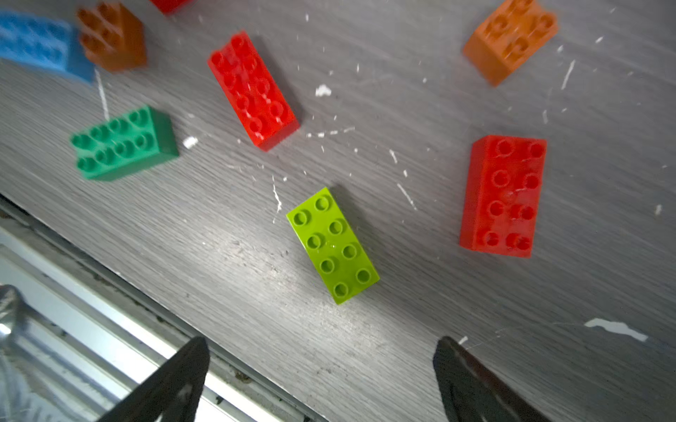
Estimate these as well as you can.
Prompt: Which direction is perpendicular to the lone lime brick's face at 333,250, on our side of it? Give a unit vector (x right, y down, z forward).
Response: (-0.06, 0.00, -1.00)

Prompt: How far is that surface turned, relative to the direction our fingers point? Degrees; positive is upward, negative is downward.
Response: 26

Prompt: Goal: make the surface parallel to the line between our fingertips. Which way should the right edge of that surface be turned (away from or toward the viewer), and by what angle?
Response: turn it away from the viewer by 6 degrees

